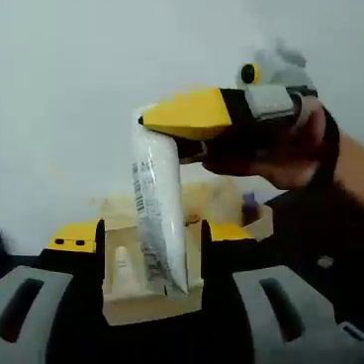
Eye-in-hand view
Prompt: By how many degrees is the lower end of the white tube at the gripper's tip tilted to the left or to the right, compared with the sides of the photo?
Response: 8° to the right

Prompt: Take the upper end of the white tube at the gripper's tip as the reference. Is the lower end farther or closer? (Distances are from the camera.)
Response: Closer

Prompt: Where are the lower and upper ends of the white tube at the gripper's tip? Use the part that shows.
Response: (171, 295) and (146, 108)

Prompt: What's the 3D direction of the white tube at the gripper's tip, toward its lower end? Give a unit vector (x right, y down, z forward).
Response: (0.17, 0.96, -0.24)

